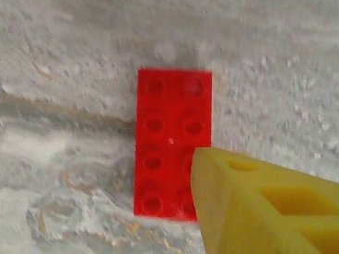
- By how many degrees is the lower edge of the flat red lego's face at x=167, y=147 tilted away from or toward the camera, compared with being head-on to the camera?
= Away by 12 deg
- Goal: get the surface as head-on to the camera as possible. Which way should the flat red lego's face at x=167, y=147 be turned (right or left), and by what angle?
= Turn it right by 1 deg
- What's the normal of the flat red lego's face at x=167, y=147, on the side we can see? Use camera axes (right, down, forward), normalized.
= x=-0.01, y=0.15, z=-0.99
